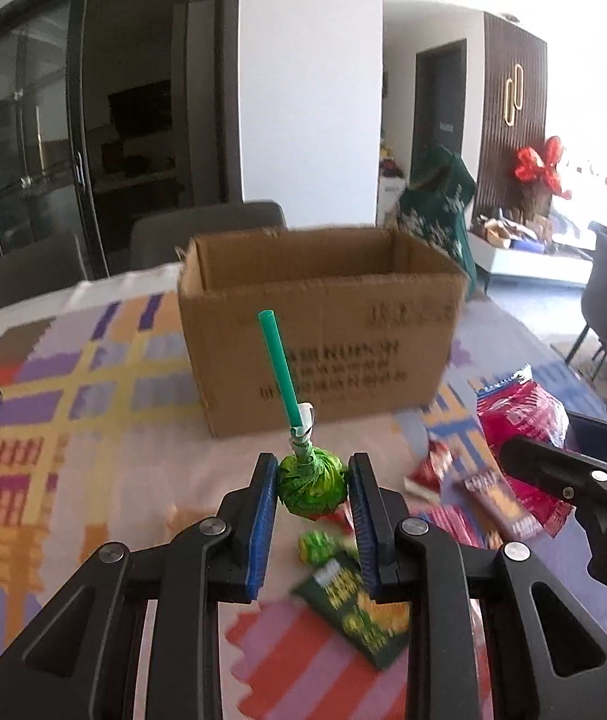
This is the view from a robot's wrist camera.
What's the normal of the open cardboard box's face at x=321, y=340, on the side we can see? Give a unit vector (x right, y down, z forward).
x=0.18, y=0.61, z=-0.77
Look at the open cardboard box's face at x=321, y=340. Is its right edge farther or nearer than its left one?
farther
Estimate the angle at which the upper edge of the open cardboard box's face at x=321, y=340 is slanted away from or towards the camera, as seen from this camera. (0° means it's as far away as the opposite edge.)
towards by 36 degrees
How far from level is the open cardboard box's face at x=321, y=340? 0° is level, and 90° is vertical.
89 degrees
